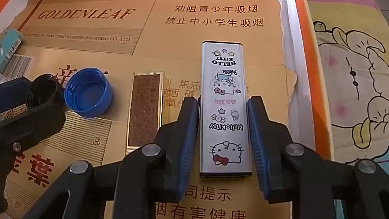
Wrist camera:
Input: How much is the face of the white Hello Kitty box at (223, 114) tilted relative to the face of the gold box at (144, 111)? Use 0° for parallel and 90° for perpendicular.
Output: 5°
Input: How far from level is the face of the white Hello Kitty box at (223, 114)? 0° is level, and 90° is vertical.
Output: 5°
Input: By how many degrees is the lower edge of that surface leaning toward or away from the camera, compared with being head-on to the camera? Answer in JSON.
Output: {"direction": "toward", "degrees": 21}
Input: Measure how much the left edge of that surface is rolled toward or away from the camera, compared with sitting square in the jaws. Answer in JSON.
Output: {"direction": "toward", "degrees": 3}
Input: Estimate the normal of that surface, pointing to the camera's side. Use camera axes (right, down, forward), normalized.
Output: (-0.04, -0.38, -0.92)
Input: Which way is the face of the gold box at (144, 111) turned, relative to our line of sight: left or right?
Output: Left
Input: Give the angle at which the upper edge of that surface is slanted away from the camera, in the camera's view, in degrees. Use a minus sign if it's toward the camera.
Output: 24
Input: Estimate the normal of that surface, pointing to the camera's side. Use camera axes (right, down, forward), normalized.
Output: (-0.14, -0.39, -0.91)
